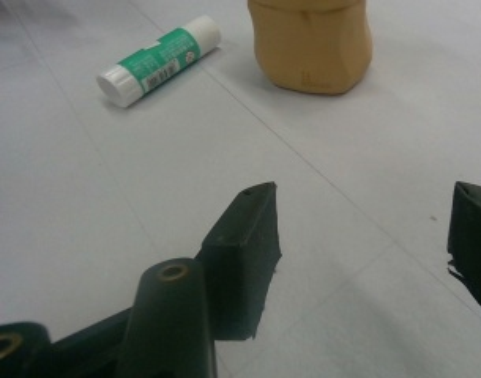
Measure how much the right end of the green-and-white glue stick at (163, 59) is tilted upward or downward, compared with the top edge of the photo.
32 degrees upward
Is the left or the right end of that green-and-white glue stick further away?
the right end
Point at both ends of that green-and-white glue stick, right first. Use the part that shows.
(217, 26) and (106, 94)
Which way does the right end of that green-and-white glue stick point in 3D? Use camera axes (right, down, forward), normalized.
x=0.63, y=-0.68, z=0.39
